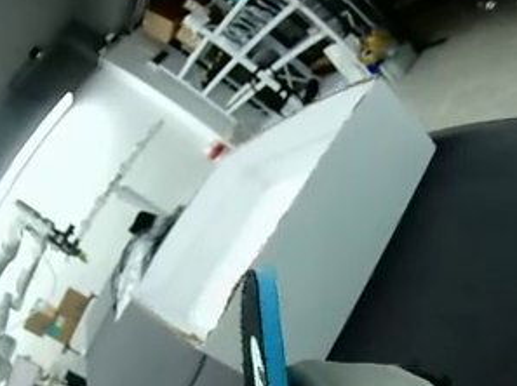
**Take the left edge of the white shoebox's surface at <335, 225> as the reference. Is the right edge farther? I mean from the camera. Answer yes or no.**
Yes.

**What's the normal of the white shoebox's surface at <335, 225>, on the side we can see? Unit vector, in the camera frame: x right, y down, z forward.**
[0.46, -0.12, -0.88]

